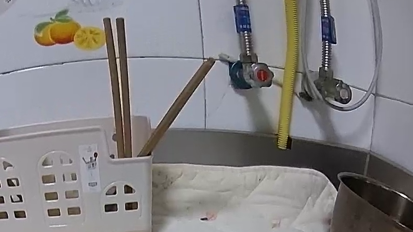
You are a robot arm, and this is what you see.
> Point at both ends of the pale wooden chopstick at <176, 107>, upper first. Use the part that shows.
<212, 57> and <140, 158>
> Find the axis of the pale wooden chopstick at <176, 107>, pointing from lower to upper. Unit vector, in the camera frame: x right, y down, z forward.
x=0.59, y=-0.75, z=-0.30
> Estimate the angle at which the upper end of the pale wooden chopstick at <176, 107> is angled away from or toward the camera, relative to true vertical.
toward the camera by 19 degrees
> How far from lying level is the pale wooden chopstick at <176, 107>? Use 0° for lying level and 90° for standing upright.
53 degrees
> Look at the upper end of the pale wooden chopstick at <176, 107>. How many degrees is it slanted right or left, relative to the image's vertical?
right by 35 degrees
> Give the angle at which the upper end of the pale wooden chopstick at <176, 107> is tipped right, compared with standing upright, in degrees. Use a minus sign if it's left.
34
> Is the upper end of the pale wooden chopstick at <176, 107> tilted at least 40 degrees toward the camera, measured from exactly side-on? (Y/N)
N
